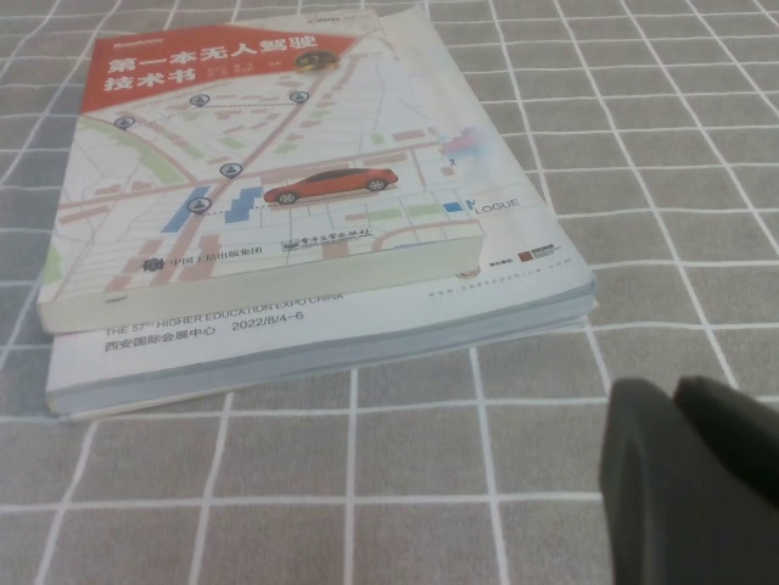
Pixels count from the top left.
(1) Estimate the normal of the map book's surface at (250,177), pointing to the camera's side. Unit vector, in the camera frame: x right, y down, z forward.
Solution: x=-0.03, y=-0.73, z=-0.68
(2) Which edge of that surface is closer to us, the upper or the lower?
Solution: the lower edge
